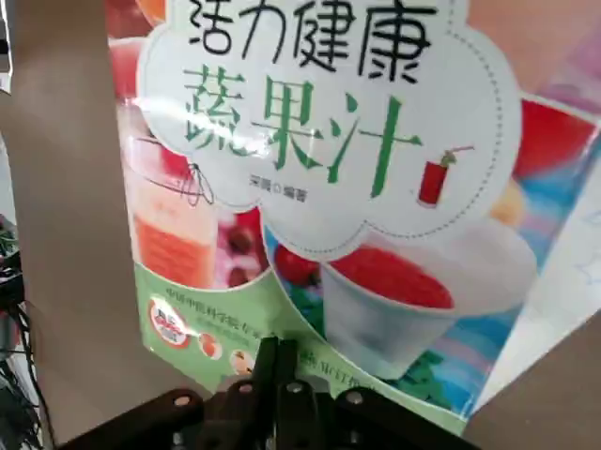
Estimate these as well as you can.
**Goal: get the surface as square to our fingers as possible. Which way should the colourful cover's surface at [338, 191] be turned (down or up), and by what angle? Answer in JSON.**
{"turn": "up", "degrees": 13}

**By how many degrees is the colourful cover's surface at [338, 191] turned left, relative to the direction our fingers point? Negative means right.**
26

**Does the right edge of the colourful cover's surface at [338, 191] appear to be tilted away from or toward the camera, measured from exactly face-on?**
Toward

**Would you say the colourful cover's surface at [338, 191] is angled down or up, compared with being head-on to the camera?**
Down

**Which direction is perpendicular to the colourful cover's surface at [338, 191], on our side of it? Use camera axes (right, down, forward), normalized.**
[-0.43, 0.31, -0.85]

